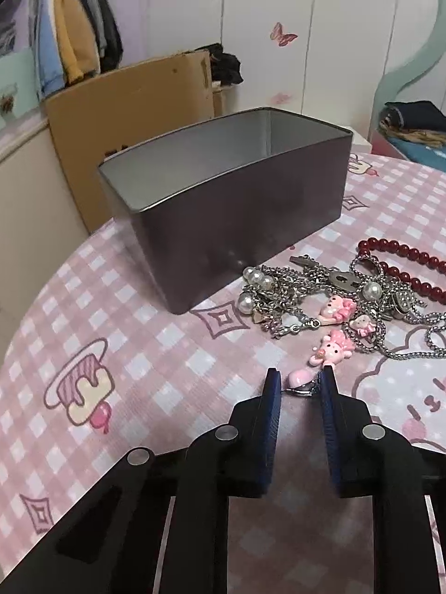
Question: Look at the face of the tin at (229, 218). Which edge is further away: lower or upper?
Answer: the lower edge

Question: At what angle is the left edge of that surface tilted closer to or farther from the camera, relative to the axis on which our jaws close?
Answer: 44° closer to the camera

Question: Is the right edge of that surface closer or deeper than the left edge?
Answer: deeper

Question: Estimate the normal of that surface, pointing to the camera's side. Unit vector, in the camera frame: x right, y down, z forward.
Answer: (0.57, 0.57, -0.60)

